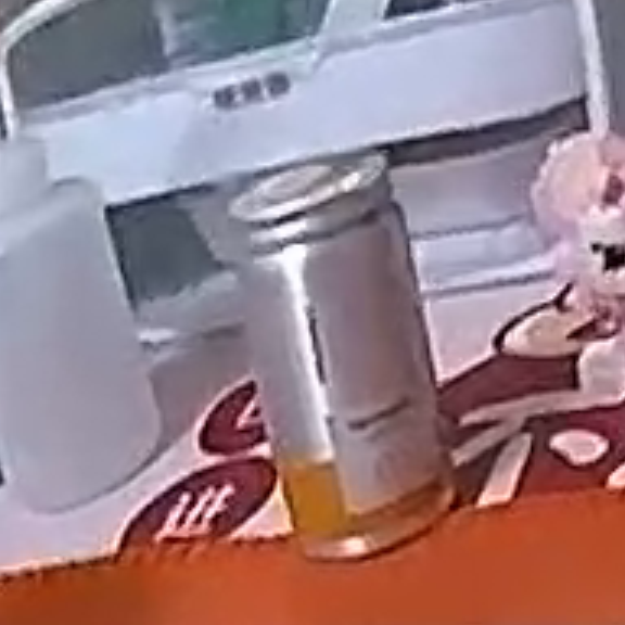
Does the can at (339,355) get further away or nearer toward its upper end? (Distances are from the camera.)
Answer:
Nearer.
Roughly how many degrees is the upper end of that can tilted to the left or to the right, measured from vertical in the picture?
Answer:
Left by 10°.
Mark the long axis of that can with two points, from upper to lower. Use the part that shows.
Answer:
(308,159) and (378,552)
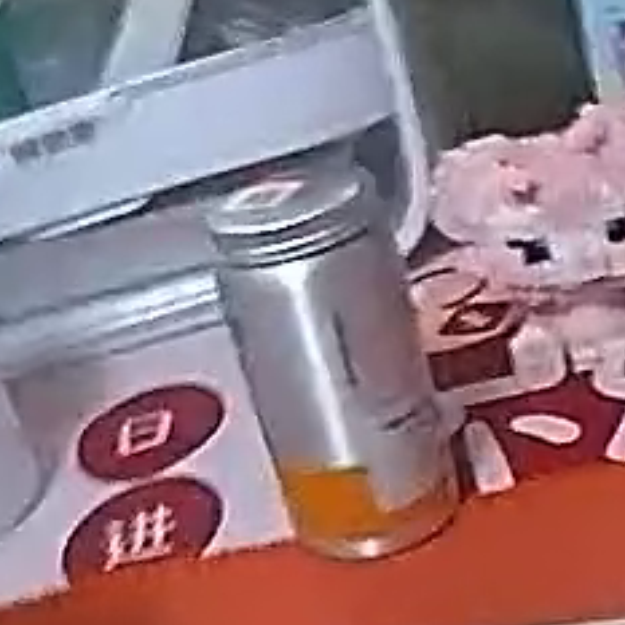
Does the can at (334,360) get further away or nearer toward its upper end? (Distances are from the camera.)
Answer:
Nearer.
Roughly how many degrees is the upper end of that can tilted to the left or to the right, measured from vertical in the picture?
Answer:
Left by 16°.
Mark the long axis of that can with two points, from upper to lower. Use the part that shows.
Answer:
(278,169) and (389,553)
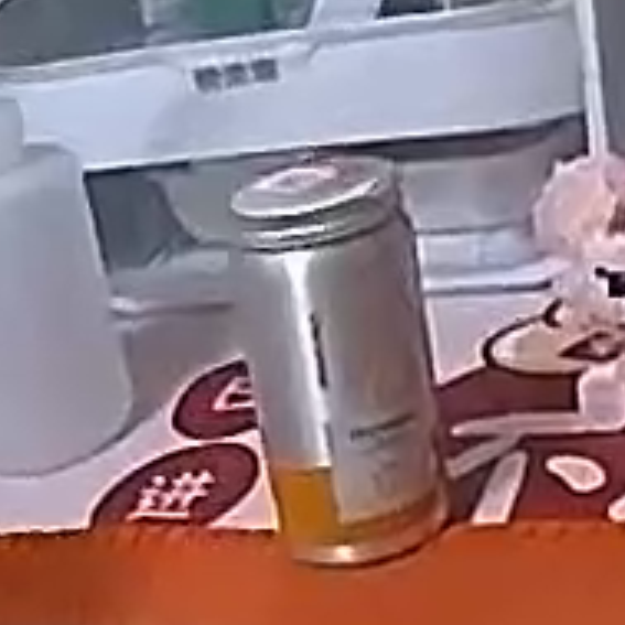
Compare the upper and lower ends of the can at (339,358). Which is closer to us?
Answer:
Upper.
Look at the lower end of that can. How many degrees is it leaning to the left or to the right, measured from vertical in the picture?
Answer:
Right by 10°.
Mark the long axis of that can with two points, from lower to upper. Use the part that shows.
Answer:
(378,558) and (304,158)
